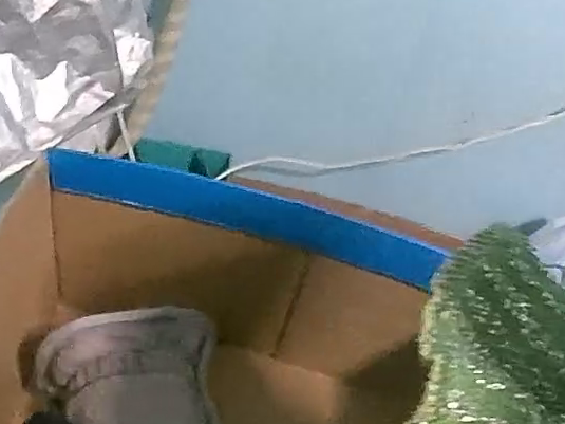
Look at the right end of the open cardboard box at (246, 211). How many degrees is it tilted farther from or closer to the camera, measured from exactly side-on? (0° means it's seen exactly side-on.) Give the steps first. Ends: right (441, 275); left (45, 168)
Axis, left to right (right, down, forward): (0.96, 0.26, 0.04)
Result: 0 deg
